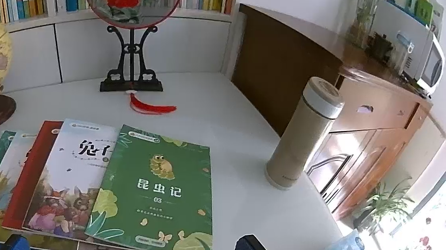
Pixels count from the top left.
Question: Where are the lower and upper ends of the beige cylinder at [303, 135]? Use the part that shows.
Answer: [272, 184] and [329, 83]

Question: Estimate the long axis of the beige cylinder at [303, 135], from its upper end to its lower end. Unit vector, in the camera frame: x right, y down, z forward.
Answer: x=-0.26, y=0.76, z=0.59

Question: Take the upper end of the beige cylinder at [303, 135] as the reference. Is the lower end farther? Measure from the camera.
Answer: yes

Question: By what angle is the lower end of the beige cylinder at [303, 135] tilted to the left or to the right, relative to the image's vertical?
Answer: left by 30°

